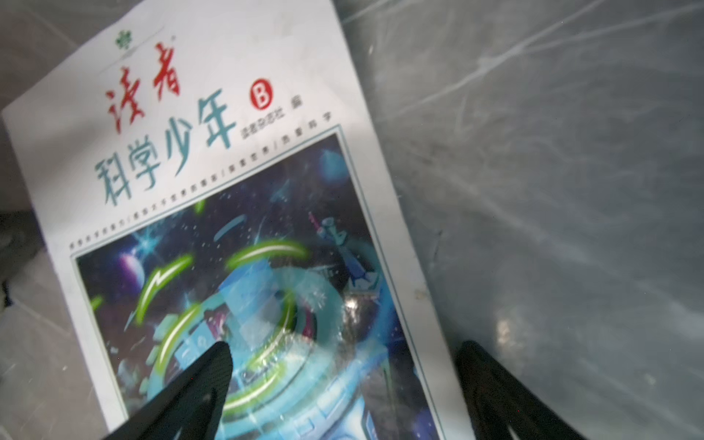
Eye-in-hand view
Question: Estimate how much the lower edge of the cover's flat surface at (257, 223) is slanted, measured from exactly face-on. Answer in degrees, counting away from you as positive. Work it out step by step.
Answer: Normal (right, down, forward): [-0.20, 0.10, -0.98]
Result: 7

